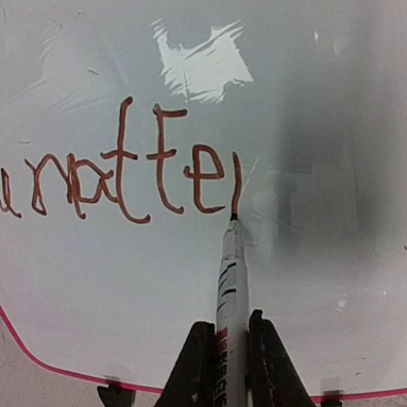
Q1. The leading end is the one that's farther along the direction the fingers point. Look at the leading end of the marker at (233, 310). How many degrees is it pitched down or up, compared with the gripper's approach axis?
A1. 17 degrees down

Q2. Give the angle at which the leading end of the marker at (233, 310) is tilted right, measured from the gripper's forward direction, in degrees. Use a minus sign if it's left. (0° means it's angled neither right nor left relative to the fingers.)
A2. 0

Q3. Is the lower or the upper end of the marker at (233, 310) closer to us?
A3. the lower end

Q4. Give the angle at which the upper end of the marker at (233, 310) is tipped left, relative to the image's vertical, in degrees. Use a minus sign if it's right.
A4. 1

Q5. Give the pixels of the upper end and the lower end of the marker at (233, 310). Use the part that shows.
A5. (232, 214) and (234, 406)

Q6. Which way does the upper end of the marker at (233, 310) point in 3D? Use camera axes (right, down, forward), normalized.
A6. [0.07, -0.30, 0.95]

